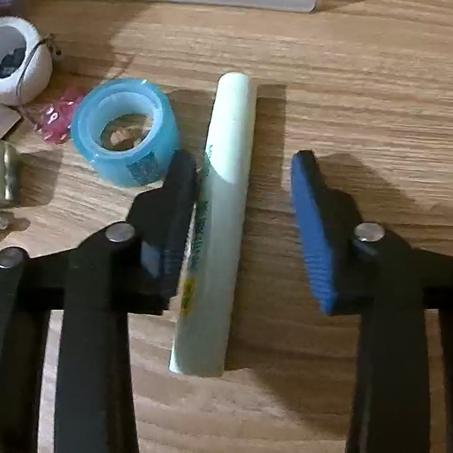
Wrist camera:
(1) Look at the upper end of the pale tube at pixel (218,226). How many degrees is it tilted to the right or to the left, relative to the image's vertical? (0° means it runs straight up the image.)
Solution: 8 deg right
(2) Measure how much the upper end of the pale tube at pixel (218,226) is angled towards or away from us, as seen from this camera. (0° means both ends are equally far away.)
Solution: 16 deg away
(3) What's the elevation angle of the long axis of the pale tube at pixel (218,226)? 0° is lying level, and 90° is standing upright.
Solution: 2 deg
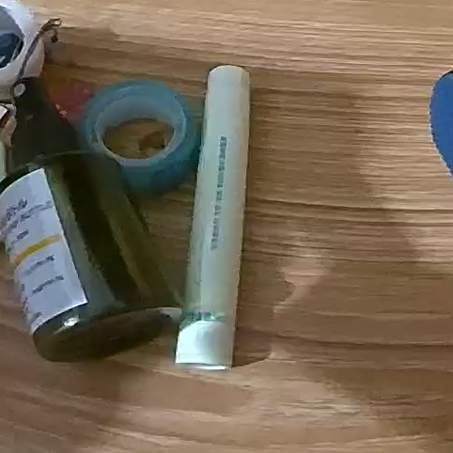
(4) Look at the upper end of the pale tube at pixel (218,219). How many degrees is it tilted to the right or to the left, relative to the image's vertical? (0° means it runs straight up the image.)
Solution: 6 deg right
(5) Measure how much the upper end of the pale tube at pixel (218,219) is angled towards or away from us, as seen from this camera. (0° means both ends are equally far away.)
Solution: 24 deg away
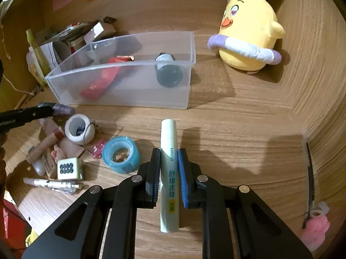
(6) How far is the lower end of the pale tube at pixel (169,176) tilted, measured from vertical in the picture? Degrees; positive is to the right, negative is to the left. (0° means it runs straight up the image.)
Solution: 1
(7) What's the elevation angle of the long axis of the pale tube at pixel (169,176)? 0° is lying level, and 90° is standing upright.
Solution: 17 deg
